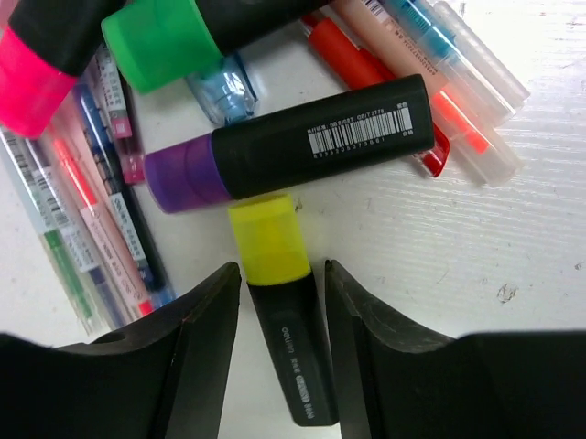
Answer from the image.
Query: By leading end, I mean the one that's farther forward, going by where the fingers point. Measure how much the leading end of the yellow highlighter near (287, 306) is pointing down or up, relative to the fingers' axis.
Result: 54 deg up
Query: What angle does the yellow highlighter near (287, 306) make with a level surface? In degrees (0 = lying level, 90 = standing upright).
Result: 1 deg
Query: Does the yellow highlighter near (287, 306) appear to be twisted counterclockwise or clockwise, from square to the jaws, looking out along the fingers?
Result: counterclockwise
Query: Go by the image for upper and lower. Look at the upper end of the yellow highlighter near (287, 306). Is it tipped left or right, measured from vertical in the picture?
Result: left
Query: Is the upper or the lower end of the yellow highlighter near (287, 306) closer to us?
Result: upper
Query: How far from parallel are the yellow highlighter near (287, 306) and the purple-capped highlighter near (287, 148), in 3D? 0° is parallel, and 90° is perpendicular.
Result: 85 deg
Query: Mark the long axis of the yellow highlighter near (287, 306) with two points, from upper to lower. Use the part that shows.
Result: (261, 198) and (317, 429)
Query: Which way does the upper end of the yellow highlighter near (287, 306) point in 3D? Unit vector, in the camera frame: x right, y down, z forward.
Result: [-0.21, -0.95, -0.24]
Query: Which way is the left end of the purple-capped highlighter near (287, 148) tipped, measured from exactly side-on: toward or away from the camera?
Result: away
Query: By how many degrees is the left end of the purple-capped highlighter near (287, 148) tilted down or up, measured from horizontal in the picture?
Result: 17 deg down
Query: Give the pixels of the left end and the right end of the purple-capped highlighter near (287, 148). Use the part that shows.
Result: (150, 190) and (429, 105)
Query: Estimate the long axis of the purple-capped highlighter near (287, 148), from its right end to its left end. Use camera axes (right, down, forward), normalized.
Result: [-0.94, 0.24, 0.24]
